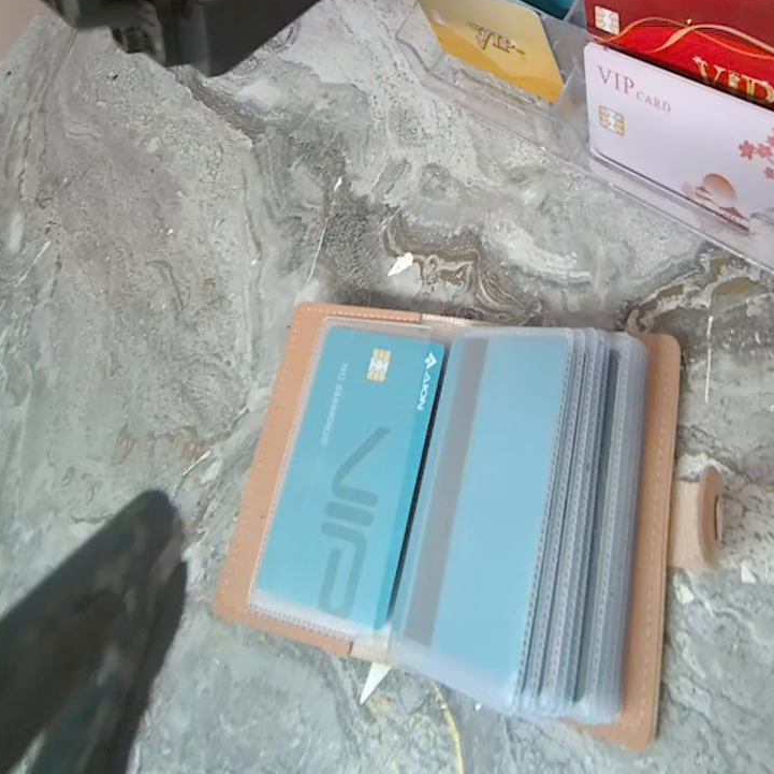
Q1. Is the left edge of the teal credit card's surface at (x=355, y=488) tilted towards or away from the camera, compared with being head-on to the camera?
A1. Away

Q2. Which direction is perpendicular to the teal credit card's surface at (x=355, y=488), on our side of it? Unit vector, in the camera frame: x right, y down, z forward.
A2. [-0.54, -0.20, -0.82]

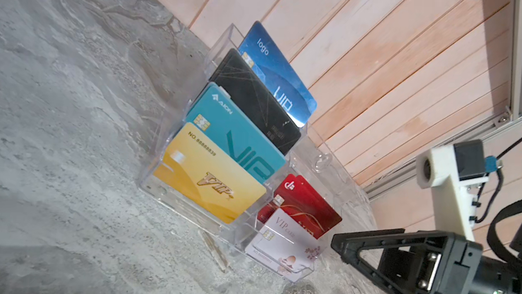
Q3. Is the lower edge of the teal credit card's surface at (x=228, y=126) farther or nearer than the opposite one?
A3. Farther

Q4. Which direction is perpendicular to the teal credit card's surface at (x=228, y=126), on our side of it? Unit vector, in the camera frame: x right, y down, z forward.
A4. [0.20, 0.41, -0.89]

